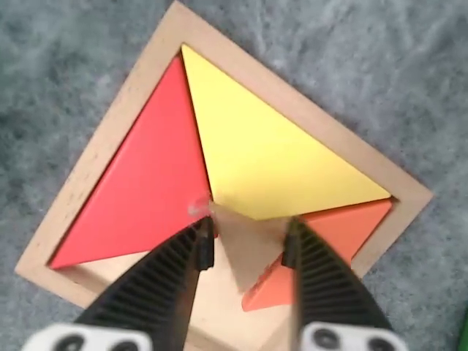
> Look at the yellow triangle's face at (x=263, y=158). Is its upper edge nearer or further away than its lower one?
nearer
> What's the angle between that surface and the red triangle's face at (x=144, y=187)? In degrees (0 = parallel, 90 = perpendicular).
1 degree
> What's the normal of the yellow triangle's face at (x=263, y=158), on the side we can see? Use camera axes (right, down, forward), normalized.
x=0.03, y=0.28, z=-0.96
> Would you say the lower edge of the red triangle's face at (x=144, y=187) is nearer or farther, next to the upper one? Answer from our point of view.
farther
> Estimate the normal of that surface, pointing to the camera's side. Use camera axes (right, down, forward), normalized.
x=0.02, y=0.27, z=-0.96
